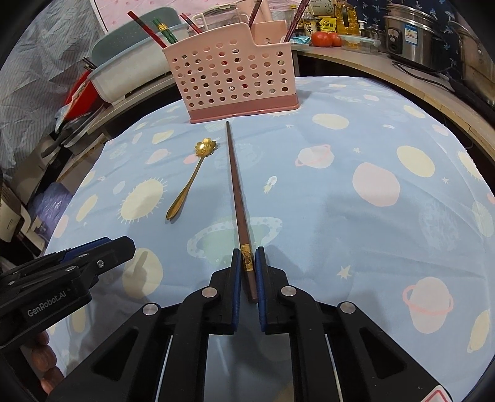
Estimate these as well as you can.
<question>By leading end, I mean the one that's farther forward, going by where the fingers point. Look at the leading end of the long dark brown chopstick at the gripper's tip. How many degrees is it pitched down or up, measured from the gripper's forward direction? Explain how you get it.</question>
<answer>Ends: upper (227, 121); lower (254, 303)
Axis, lower to upper (right, down, forward): (-0.14, -0.73, 0.67)
Fingers: (0.01, -0.22, 0.98)
Result: up by 34 degrees</answer>
